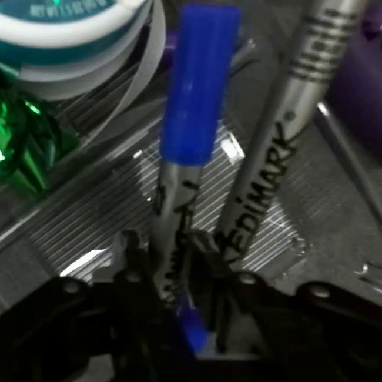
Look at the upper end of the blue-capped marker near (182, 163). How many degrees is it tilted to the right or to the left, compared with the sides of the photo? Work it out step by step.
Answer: Ends: upper (211, 5); lower (157, 306)
Result: To the right by 10°.
